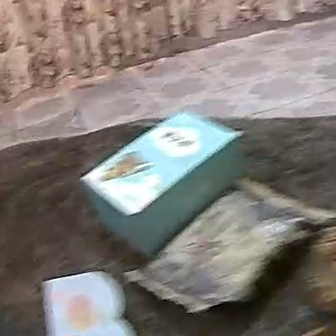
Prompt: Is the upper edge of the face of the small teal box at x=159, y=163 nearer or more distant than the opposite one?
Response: More distant.

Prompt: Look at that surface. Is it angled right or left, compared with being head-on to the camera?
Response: Left.

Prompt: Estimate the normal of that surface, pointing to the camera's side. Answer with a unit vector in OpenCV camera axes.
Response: [-0.23, -0.78, -0.58]

